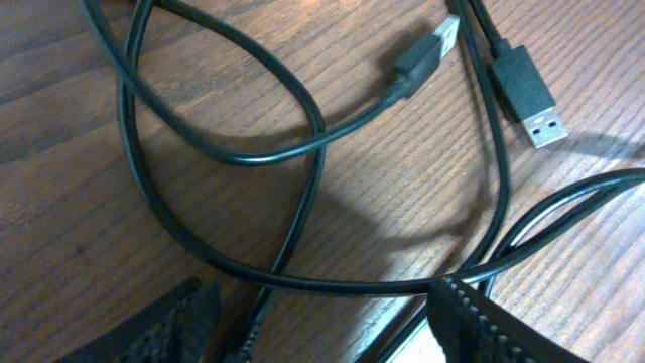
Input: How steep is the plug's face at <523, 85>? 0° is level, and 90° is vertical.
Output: 25°
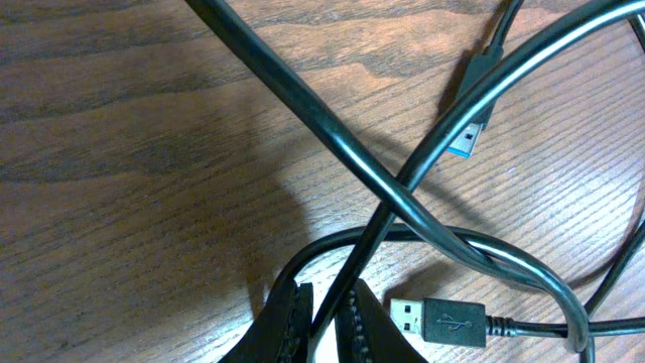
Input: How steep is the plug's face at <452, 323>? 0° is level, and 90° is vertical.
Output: 18°
